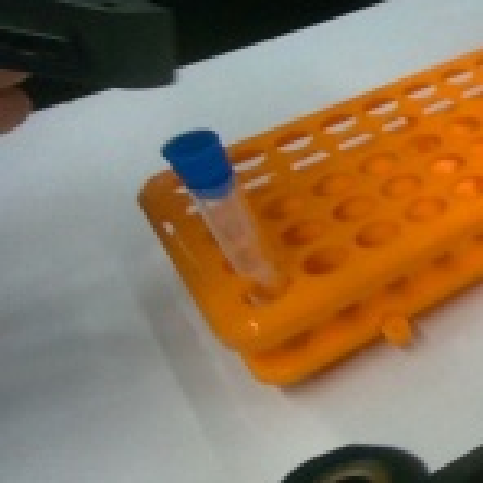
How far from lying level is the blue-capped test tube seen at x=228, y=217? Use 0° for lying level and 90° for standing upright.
79 degrees.
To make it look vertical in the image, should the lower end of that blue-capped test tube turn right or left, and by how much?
Turn it left by 28 degrees.
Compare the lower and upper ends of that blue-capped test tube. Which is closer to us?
Upper.
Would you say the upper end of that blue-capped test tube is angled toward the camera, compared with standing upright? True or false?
True.
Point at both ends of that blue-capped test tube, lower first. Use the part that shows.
x=271, y=297 and x=184, y=133
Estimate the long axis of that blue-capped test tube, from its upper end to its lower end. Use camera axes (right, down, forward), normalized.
[0.28, 0.61, 0.74]
